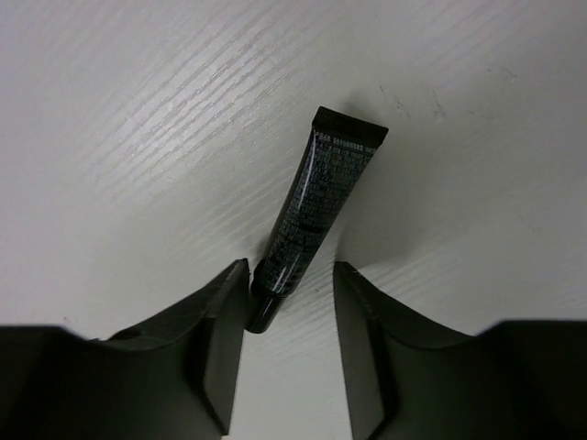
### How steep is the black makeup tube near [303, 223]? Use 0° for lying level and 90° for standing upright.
4 degrees

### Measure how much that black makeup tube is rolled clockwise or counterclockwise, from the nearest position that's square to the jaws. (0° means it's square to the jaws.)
CW by 26 degrees

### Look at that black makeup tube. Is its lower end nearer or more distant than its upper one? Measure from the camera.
More distant

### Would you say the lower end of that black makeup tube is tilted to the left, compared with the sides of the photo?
Yes

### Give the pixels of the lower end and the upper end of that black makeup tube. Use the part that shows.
[250, 331] and [356, 114]

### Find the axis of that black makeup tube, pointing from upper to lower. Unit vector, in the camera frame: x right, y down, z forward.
(-0.39, 0.82, 0.41)

